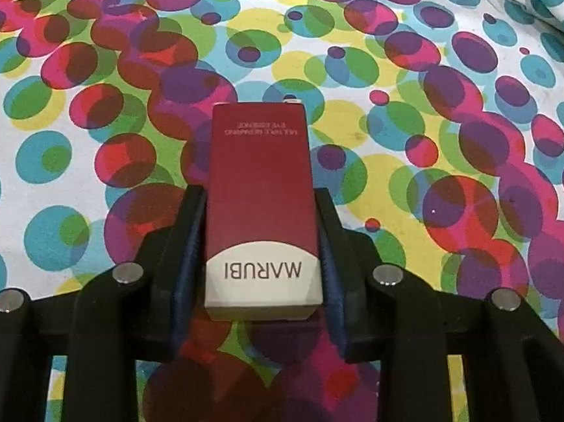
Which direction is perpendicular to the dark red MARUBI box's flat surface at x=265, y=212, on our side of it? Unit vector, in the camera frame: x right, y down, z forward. (0.08, -0.37, -0.93)
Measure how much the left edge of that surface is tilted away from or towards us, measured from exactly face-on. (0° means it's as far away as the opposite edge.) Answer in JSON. {"direction": "towards", "degrees": 3}
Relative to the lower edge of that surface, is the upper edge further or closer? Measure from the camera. further
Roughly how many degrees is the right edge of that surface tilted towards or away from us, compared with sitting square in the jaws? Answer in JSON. {"direction": "away", "degrees": 1}
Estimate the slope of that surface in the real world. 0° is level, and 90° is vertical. 1°
